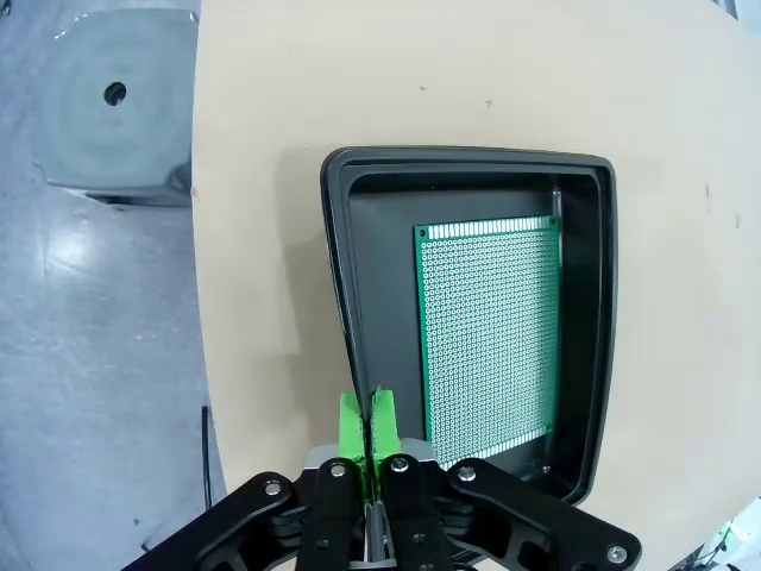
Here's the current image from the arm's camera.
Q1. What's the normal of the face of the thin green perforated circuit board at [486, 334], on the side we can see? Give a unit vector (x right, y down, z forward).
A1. x=0.34, y=0.15, z=-0.93

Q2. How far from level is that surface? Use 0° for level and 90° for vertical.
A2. 4 degrees

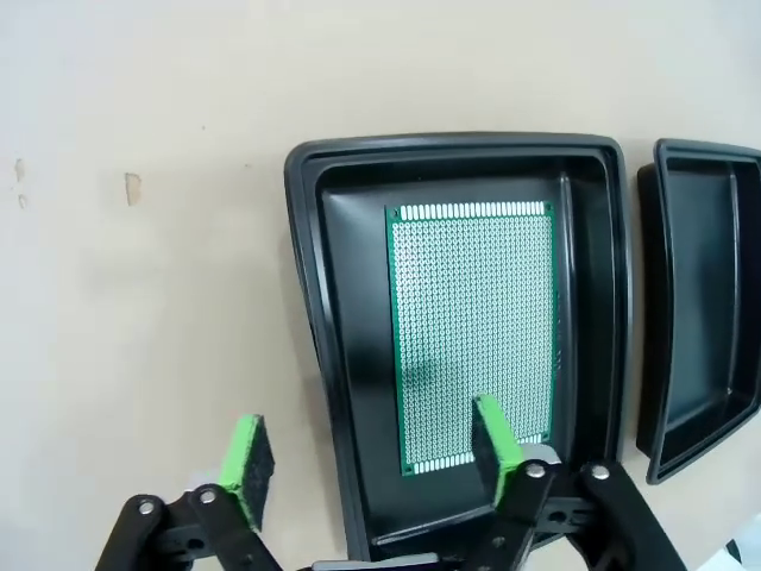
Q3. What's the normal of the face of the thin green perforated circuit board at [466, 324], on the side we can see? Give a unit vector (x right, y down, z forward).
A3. x=0.24, y=0.10, z=-0.97

